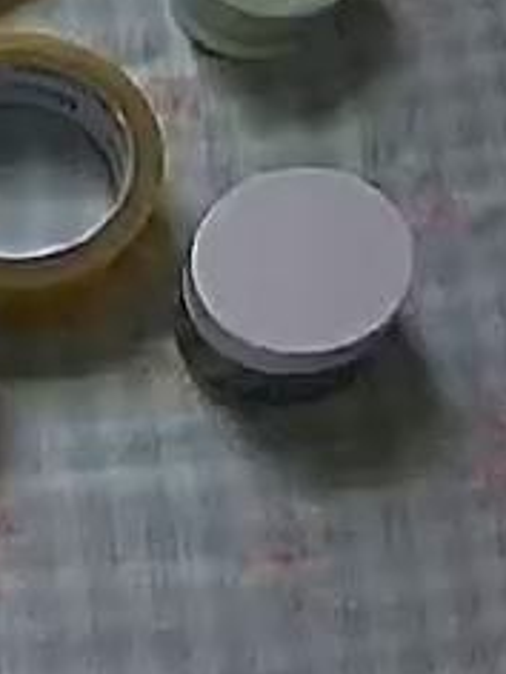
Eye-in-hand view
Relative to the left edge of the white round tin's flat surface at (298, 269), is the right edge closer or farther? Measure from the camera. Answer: farther
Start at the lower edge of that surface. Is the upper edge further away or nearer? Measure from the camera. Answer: further away
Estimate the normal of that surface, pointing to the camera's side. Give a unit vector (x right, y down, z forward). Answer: (0.16, -0.36, -0.92)
